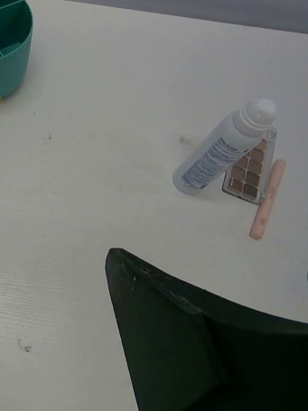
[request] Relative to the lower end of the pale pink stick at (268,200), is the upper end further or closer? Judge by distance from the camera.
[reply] further
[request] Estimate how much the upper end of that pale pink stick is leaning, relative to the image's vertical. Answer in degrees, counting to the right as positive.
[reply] 20
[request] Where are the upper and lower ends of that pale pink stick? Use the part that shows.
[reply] (282,159) and (254,239)
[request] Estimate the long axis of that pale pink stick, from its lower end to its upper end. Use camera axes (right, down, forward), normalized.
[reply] x=0.36, y=-0.78, z=0.52
